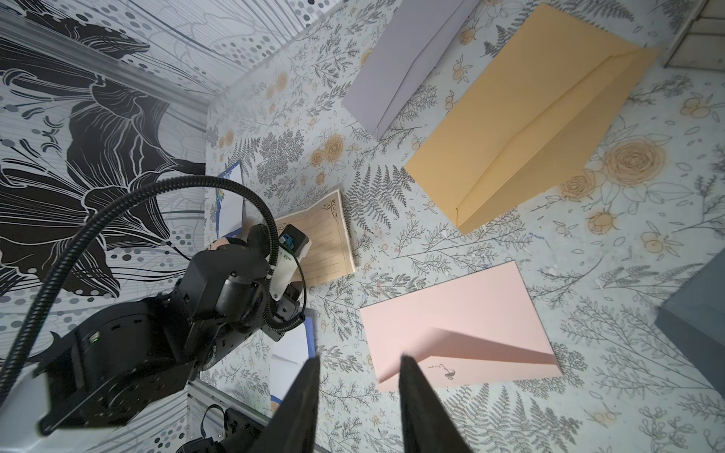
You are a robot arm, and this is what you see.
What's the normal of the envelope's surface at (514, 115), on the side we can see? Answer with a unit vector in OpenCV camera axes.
[-0.57, -0.06, -0.82]

